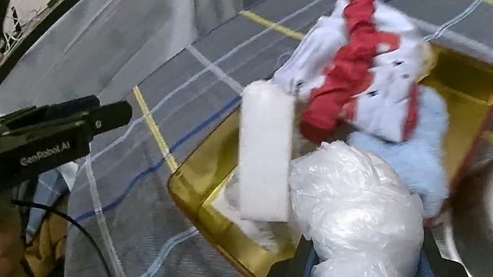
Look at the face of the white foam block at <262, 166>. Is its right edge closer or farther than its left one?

closer

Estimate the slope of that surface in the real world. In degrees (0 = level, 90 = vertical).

45°

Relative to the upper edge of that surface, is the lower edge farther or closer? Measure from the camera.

farther

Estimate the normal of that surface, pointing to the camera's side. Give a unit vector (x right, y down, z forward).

x=-0.33, y=0.09, z=-0.94

